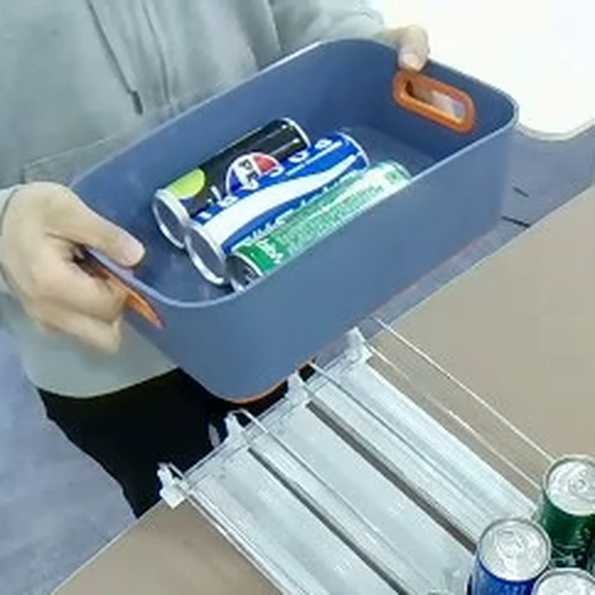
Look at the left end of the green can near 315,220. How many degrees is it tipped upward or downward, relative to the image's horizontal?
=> 33° down
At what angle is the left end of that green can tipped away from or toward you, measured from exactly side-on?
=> 26° toward
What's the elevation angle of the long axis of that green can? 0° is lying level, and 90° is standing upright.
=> 1°
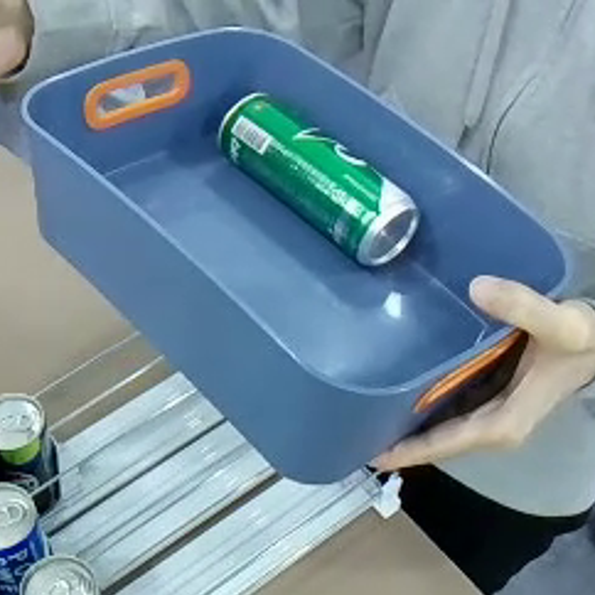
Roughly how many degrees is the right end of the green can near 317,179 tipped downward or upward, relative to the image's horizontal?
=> 36° down
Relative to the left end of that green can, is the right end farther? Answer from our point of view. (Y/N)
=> N
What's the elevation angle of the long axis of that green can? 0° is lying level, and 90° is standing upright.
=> 2°
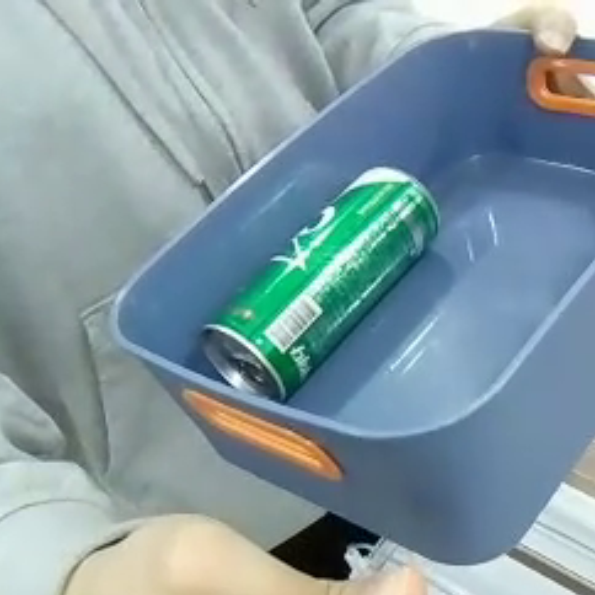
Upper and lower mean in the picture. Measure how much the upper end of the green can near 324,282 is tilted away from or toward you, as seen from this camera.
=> 29° away
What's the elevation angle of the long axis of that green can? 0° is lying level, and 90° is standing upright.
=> 2°
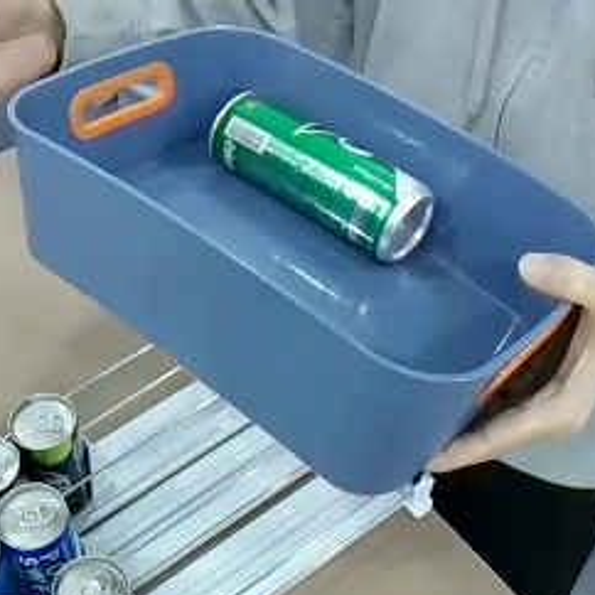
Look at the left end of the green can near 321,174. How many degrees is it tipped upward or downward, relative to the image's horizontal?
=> 28° up
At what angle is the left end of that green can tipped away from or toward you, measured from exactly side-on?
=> 27° away
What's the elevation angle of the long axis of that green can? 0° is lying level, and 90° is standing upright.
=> 1°
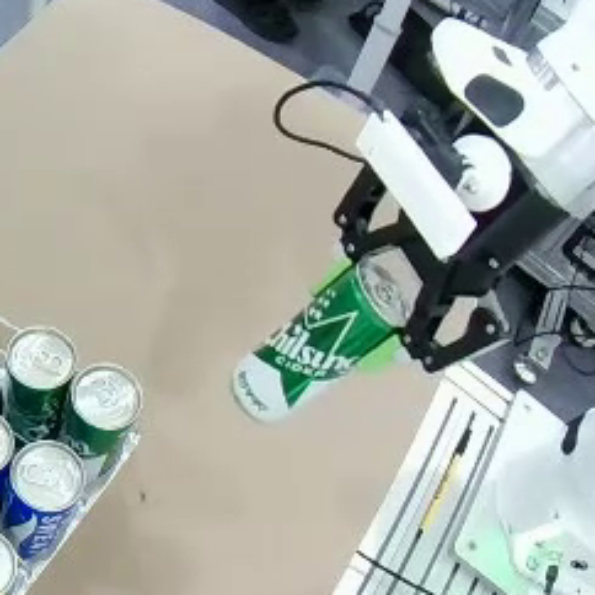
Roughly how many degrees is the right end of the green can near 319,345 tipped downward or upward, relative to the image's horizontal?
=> 39° up
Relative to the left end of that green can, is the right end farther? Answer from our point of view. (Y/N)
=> N
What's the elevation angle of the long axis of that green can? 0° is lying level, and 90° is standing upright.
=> 64°
